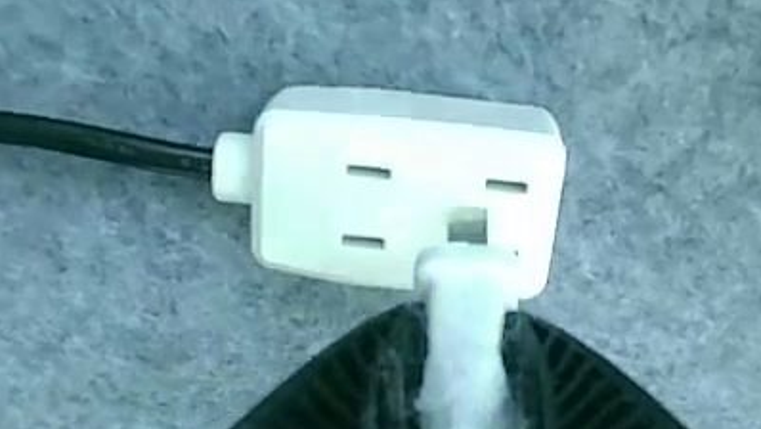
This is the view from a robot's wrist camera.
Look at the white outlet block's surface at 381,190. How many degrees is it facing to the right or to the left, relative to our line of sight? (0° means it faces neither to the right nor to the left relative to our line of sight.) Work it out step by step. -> Normal (right, down, forward): [-0.14, 0.39, -0.91]
Result: to the left by 9 degrees
